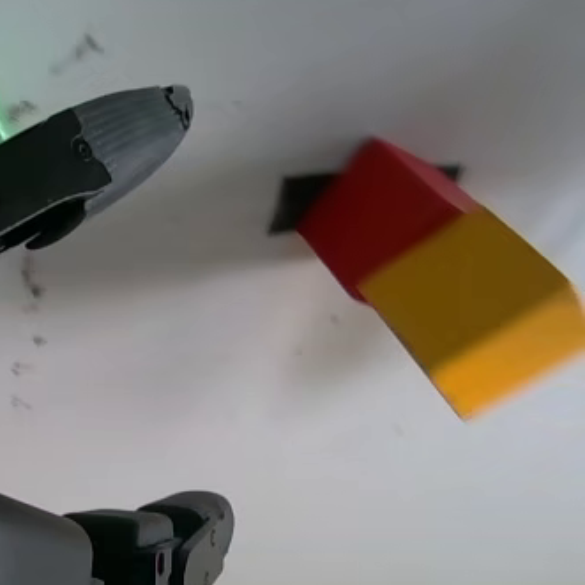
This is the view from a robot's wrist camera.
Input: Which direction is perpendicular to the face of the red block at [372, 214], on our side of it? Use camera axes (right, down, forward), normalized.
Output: (-0.67, -0.32, -0.67)
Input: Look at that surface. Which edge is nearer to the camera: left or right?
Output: right
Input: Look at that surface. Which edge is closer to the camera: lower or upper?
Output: lower
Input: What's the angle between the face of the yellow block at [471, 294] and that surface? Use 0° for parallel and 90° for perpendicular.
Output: 16 deg
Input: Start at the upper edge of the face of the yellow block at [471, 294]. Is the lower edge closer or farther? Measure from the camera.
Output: closer
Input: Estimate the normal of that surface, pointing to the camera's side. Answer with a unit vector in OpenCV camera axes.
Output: (-0.44, -0.35, -0.83)
